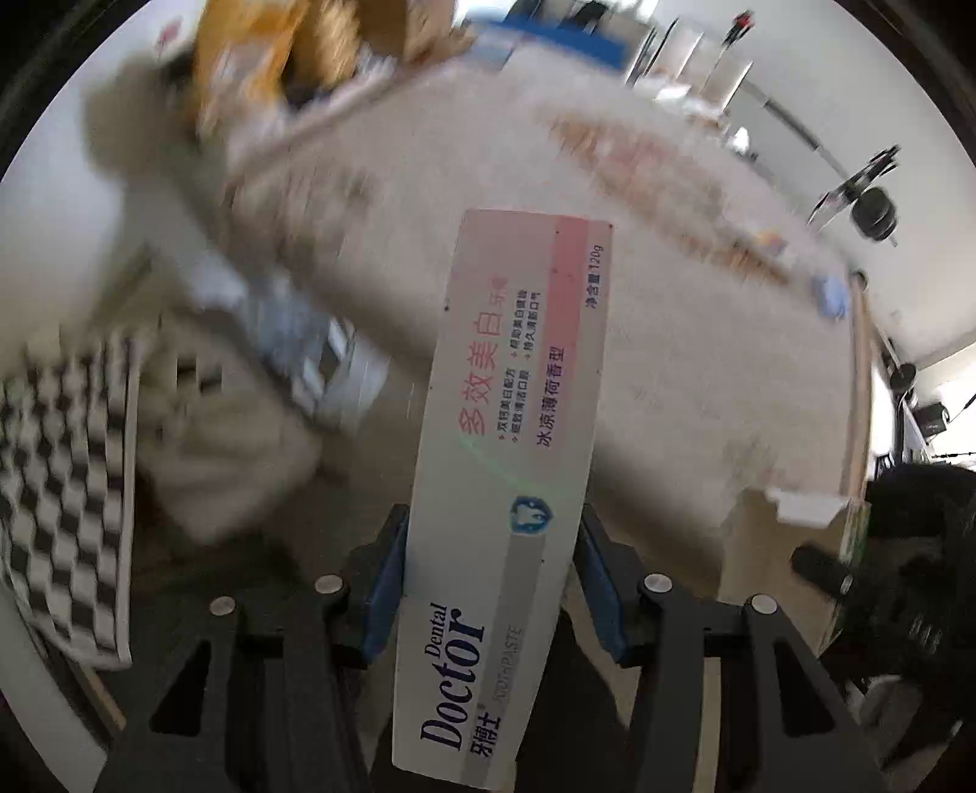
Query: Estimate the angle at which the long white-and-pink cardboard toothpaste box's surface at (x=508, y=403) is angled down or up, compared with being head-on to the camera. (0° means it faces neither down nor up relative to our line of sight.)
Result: up by 3 degrees
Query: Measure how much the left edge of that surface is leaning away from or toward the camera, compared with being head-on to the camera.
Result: away by 6 degrees
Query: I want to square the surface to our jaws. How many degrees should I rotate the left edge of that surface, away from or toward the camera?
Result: turn it toward the camera by 9 degrees
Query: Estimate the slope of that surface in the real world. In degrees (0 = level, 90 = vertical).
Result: 21 degrees
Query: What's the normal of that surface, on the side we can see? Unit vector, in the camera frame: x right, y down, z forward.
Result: x=-0.16, y=-0.08, z=-0.98
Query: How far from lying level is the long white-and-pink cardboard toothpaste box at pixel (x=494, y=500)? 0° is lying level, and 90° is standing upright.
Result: 13 degrees
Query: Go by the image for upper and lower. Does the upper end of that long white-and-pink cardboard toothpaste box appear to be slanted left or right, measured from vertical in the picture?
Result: right
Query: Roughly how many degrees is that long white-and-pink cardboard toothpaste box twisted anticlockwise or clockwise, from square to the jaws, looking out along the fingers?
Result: clockwise by 8 degrees
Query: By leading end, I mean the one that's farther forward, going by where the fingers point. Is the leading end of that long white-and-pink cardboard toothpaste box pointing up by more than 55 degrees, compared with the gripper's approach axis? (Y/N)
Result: Y
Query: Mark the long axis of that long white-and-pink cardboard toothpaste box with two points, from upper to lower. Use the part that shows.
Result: (x=533, y=210) and (x=449, y=783)
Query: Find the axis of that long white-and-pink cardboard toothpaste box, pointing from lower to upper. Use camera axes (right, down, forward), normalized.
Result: x=0.14, y=-0.99, z=0.09
